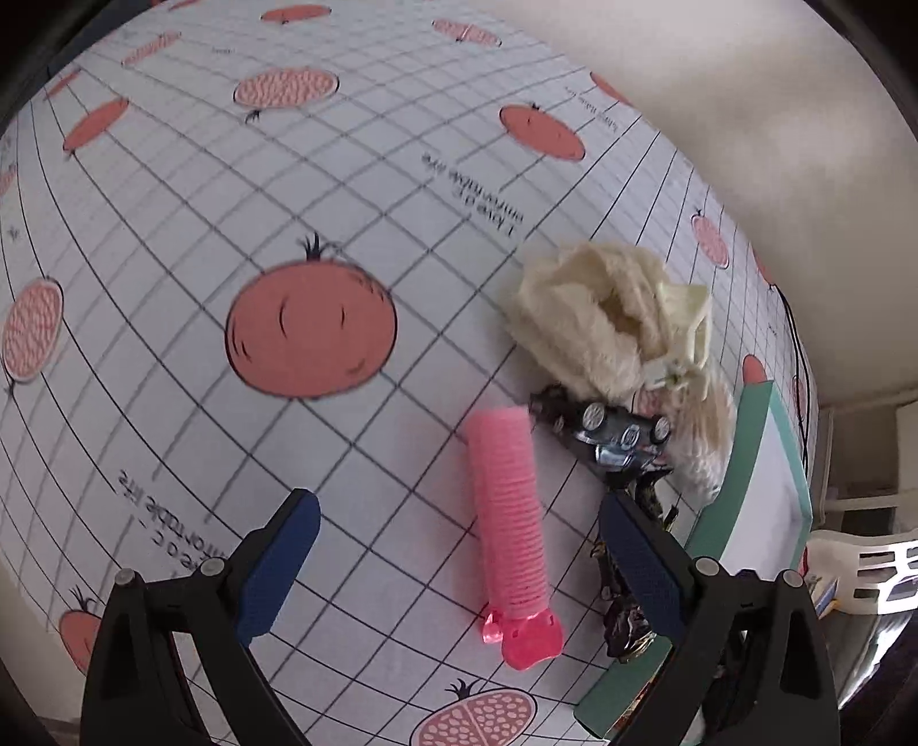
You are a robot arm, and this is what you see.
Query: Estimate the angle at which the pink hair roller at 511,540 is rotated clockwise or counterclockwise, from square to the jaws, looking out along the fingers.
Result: CCW by 8 deg
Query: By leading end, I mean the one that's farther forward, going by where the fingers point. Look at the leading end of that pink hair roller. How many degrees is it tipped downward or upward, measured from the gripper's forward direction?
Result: up by 66 deg
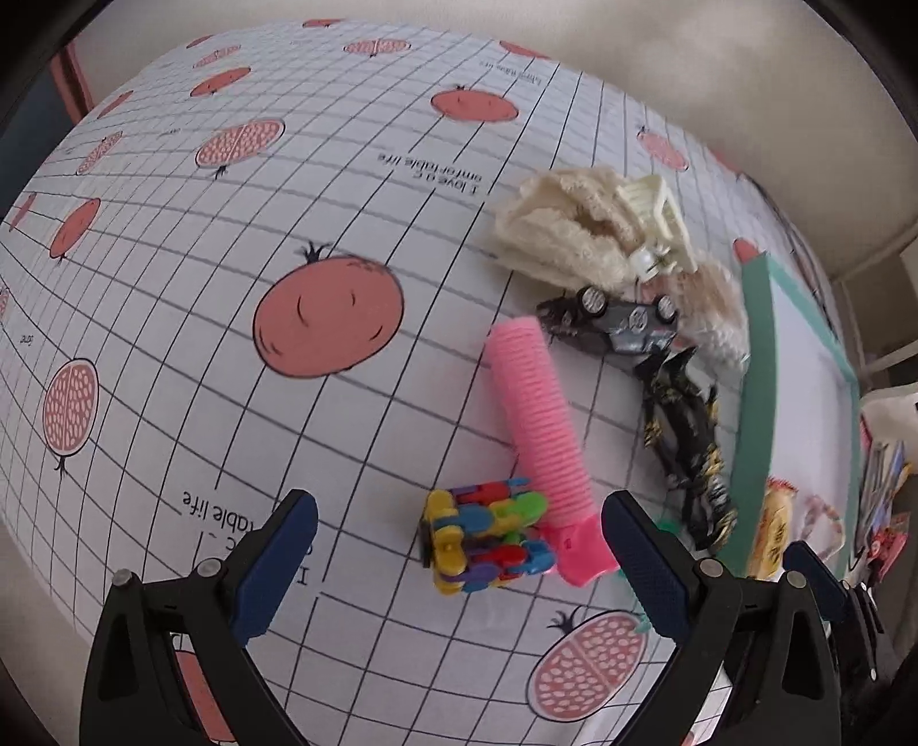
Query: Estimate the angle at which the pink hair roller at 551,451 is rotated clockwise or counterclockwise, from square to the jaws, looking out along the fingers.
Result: CCW by 19 deg
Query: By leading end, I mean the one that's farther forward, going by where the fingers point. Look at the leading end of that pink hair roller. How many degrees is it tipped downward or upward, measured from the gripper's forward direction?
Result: up by 59 deg
